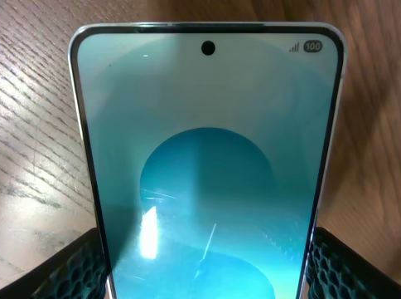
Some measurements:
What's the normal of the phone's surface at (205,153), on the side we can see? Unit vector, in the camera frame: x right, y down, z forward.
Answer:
(-0.01, 0.41, -0.91)
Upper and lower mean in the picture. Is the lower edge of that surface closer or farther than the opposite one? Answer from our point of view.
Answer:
Farther
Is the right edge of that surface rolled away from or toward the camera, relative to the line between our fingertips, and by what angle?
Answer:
0 degrees
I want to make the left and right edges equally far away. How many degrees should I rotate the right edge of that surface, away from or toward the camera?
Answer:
Turn it 1 degree toward the camera
